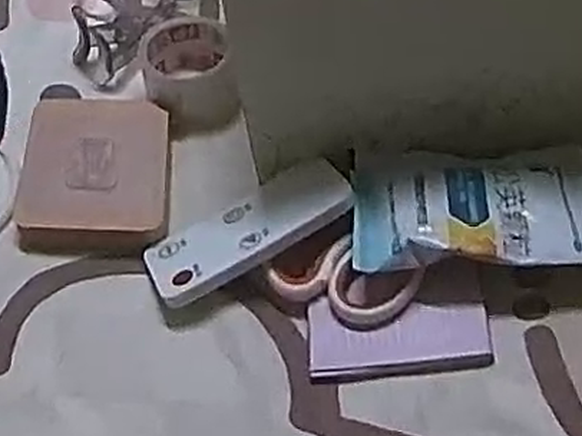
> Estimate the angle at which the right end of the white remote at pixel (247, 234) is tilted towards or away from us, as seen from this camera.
Away by 2°
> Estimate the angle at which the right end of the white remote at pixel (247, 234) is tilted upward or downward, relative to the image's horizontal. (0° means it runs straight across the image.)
Up by 31°
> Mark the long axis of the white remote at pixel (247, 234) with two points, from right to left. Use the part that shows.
(342, 175) and (151, 288)
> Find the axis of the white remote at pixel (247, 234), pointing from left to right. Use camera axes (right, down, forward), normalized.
x=0.84, y=-0.54, z=0.09
